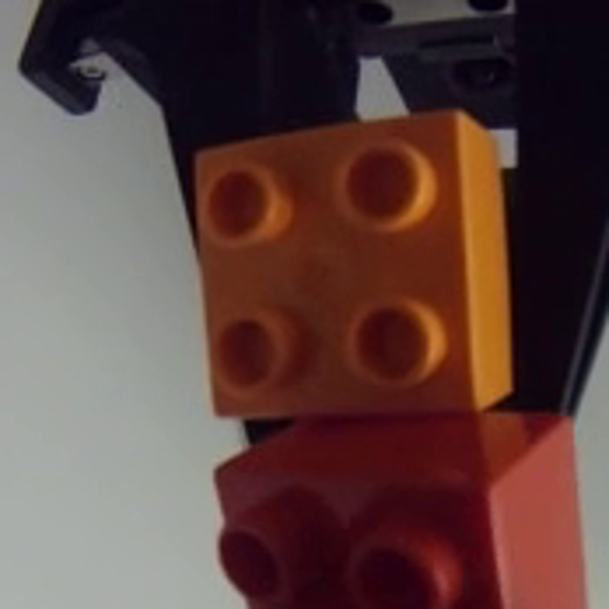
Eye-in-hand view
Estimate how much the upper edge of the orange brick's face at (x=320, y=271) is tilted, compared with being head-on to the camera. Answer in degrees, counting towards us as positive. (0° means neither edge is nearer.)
-3

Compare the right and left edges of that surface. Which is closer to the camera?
Right

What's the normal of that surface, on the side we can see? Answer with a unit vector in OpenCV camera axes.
(-0.31, -0.01, -0.95)

